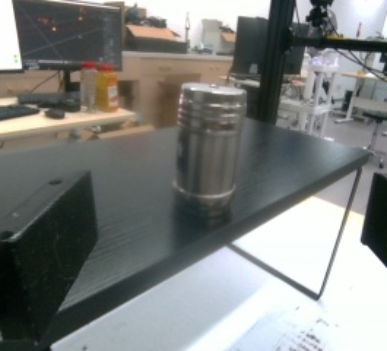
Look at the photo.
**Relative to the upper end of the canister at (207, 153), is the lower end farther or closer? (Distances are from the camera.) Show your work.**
Ends: lower (199, 220); upper (214, 84)
Axis, upper to lower (right, down, forward): [-0.08, 0.91, 0.41]
Result: Farther.

